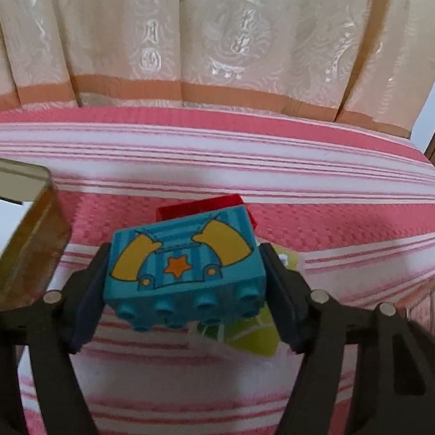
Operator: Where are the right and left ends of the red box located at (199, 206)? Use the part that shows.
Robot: (243, 197) and (155, 215)
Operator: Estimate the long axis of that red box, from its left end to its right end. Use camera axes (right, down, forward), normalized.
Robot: [0.92, -0.21, 0.34]
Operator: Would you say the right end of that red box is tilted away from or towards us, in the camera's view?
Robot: away from us
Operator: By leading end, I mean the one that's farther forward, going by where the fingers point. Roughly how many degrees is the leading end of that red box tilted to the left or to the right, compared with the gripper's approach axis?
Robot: 74° to the right
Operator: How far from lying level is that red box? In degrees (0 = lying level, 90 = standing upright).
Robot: 2°
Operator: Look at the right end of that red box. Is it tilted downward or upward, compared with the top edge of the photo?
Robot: upward
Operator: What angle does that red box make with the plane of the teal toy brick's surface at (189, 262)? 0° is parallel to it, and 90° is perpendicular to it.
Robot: 14°
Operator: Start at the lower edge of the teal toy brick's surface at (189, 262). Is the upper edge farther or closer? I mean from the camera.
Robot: farther
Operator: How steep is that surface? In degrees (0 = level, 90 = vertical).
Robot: 19°
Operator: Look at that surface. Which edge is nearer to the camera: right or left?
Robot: the right edge
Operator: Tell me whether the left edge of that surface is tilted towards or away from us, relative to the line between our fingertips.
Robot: away from us
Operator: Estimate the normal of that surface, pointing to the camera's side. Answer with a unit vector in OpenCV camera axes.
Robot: [-0.15, -0.69, -0.71]
